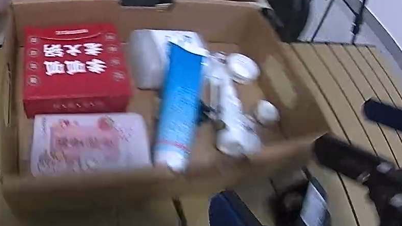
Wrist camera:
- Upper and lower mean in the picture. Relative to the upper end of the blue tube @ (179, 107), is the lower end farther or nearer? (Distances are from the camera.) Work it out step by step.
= Ends: lower (170, 170); upper (186, 44)
Axis, upper to lower (right, down, forward): (-0.08, 0.89, -0.45)
Result: nearer
